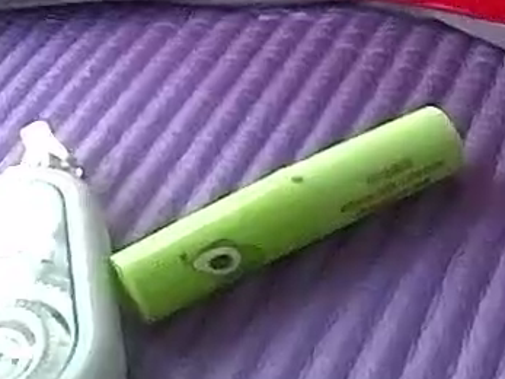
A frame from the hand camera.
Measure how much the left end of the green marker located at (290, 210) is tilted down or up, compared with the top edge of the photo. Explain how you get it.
Ends: left (125, 295); right (457, 130)
Result: down by 26°
